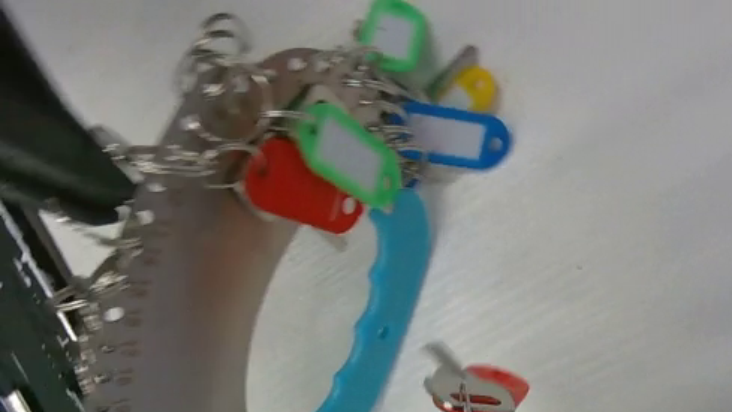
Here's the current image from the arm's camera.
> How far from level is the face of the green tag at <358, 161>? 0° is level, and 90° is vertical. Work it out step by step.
Normal (right, down, forward): (0.65, -0.02, -0.76)
Up: (-0.36, -0.10, -0.93)
Result: 62°
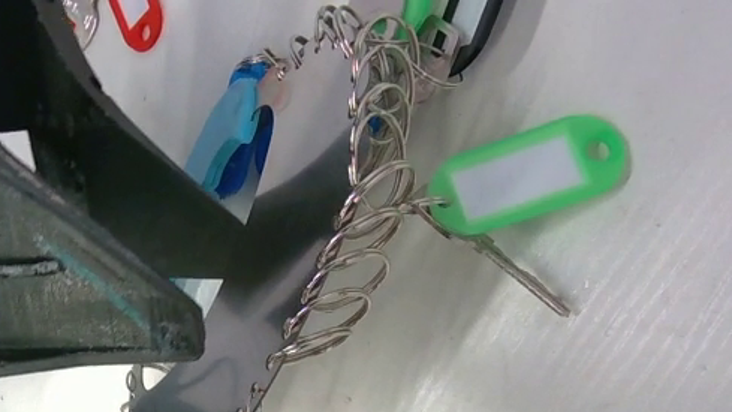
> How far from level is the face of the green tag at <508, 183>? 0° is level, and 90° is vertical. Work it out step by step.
Normal (right, down, forward): (-0.36, -0.10, -0.93)
Up: (-0.45, -0.07, -0.89)
Result: 6°
